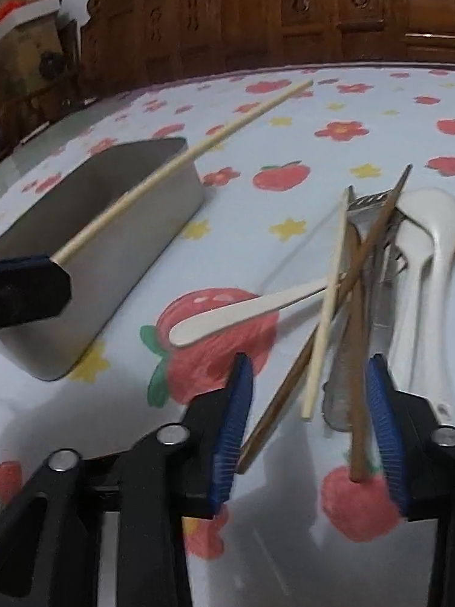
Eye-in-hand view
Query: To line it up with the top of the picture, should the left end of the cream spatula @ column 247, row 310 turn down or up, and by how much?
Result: Turn it 18 degrees up.
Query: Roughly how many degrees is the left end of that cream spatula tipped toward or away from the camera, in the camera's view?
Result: 25 degrees toward.
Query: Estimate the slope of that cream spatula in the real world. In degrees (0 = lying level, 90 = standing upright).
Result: 18 degrees.
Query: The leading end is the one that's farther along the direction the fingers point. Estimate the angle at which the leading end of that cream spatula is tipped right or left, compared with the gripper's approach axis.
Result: 53 degrees right.
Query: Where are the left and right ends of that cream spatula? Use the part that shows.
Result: column 167, row 337 and column 327, row 283
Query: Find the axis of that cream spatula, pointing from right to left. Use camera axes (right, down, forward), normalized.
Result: (-0.89, 0.28, -0.36)
